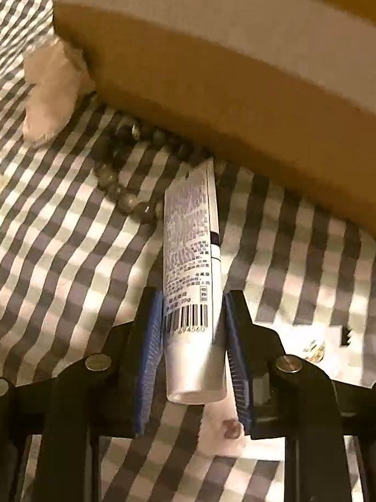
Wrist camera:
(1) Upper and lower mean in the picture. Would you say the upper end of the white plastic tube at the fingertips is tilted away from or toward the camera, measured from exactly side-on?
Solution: away
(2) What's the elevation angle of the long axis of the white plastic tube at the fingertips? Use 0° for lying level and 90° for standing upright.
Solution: 8°
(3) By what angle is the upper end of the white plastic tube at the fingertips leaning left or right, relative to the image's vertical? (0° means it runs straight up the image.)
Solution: 1° right
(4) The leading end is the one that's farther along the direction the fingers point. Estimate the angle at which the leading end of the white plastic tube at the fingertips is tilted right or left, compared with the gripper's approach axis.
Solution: 1° right
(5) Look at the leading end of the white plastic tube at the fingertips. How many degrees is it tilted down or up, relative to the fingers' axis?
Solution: 35° up
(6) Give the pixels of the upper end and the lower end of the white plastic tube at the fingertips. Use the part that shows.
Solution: (196,160) and (192,404)
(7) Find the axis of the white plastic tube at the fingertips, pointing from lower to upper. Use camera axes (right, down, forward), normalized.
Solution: [0.02, -0.84, 0.55]
